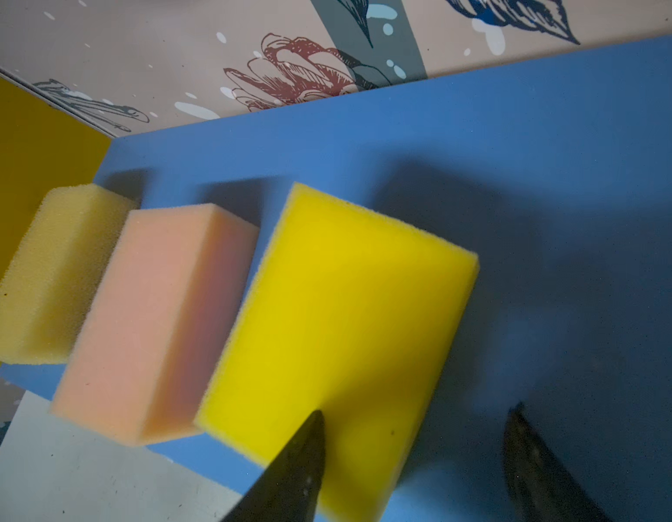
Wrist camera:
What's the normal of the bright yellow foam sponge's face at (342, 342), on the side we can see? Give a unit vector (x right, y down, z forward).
(-0.45, -0.23, -0.86)
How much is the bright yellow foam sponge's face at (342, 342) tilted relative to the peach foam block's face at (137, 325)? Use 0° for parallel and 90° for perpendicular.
9 deg
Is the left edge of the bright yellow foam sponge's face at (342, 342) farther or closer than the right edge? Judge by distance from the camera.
farther
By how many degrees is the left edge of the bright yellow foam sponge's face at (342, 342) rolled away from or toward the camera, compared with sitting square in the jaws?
12 deg away from the camera
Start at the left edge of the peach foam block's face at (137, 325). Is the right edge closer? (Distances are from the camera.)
yes
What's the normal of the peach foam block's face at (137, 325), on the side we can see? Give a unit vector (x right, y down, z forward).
(-0.55, -0.29, -0.78)
